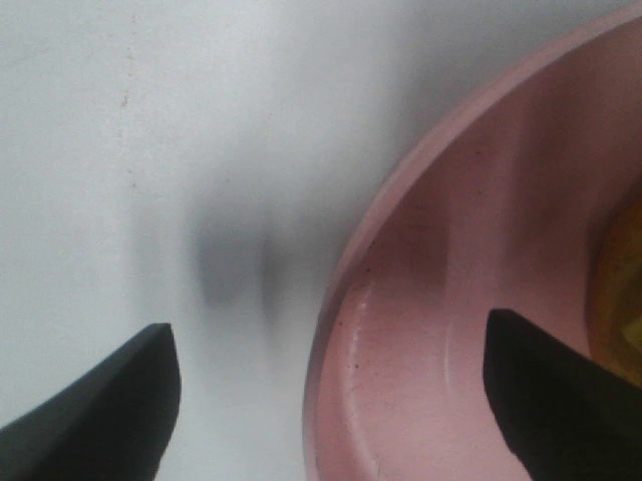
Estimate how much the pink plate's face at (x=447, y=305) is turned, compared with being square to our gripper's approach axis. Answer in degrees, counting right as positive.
4
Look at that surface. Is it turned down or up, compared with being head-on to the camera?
Down
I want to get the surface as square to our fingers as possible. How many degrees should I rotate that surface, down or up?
Turn it down by 5 deg
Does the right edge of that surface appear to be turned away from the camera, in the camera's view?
Yes
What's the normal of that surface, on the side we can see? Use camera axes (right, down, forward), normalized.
x=0.09, y=0.31, z=-0.95
